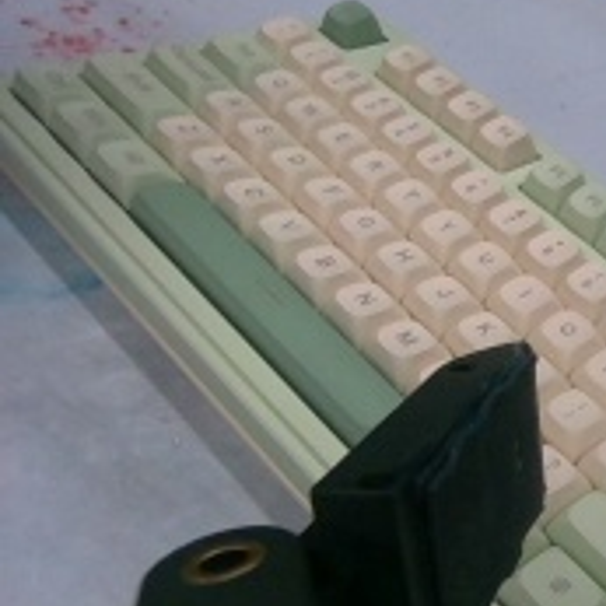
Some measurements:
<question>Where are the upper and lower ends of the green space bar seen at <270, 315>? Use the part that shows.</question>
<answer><149, 185> and <375, 427></answer>
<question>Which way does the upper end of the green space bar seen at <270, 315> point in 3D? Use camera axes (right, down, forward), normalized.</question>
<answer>[-0.48, -0.57, 0.67]</answer>
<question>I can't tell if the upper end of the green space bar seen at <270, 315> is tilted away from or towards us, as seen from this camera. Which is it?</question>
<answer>away</answer>
